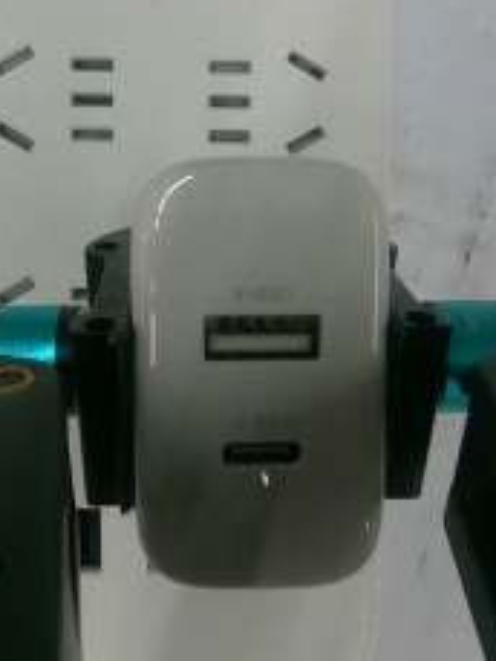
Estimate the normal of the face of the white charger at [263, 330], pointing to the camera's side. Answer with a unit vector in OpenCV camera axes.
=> x=0.11, y=0.07, z=-0.99
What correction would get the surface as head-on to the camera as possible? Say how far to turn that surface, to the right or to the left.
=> Turn it 8° to the left
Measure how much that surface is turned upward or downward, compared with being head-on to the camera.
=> 4° downward
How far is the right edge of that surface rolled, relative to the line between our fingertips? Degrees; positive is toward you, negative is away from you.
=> 0
